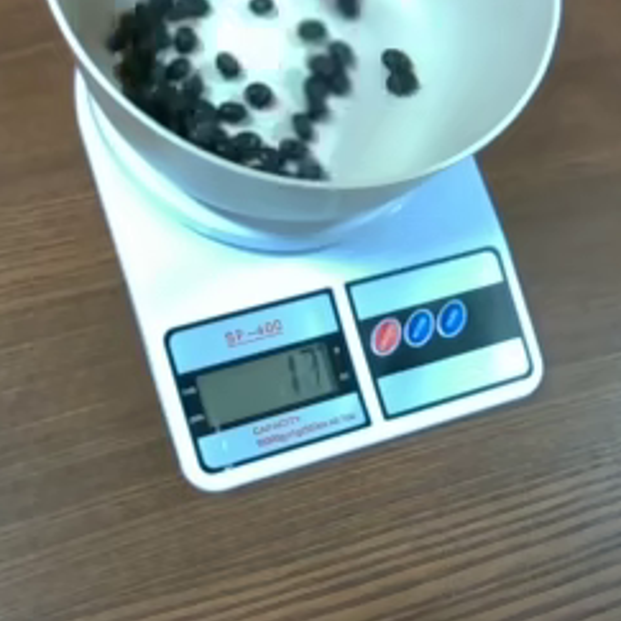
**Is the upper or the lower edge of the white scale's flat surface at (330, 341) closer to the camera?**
lower

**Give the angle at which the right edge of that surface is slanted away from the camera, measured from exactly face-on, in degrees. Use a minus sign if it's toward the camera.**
16

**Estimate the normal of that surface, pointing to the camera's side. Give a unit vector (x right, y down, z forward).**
x=0.24, y=-0.21, z=-0.95

